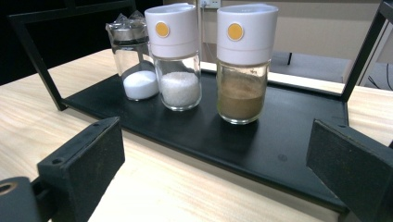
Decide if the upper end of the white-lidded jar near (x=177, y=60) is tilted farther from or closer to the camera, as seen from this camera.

closer

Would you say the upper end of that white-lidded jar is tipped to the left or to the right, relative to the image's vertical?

left

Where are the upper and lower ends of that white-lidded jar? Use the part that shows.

(x=168, y=4) and (x=184, y=110)

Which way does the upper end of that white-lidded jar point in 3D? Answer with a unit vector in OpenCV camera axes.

x=-0.09, y=-0.79, z=-0.60

